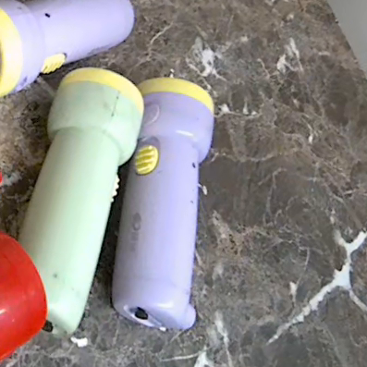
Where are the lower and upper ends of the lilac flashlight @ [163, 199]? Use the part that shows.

[144, 324] and [182, 79]

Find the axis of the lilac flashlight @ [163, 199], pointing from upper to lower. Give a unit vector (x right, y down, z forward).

(-0.16, 0.90, -0.42)

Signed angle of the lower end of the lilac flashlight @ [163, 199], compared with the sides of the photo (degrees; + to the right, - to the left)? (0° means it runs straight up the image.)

-9

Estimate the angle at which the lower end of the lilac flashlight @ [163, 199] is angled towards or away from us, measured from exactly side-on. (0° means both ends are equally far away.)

towards by 24°

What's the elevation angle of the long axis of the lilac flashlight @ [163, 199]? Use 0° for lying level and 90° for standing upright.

6°

